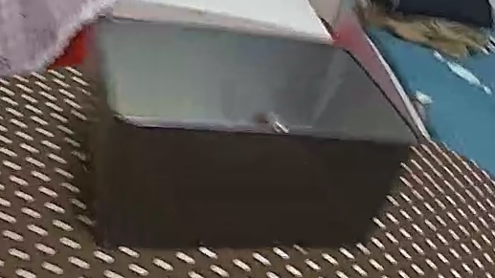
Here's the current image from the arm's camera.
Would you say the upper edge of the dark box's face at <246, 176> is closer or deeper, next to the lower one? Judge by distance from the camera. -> Closer.
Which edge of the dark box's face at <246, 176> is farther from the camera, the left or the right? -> Right.
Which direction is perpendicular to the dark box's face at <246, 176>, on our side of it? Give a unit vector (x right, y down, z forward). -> [0.28, 0.59, -0.76]
